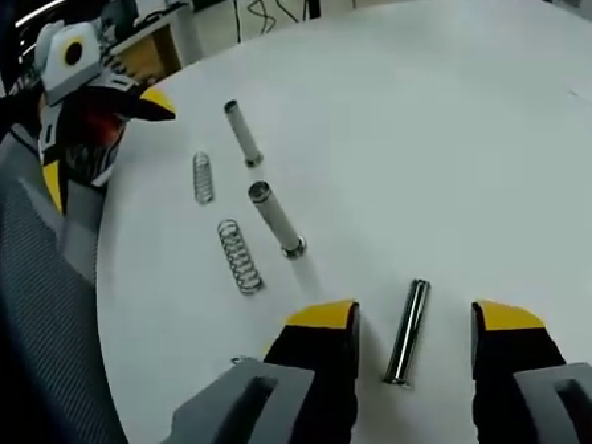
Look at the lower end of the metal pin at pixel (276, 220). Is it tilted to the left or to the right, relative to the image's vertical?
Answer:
right
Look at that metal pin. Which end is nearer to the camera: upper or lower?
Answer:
upper
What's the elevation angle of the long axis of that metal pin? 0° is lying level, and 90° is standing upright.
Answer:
89 deg
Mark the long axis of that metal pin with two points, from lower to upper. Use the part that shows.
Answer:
(300, 256) and (254, 182)
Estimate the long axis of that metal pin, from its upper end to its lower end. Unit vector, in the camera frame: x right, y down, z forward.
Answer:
[0.30, 0.54, 0.78]
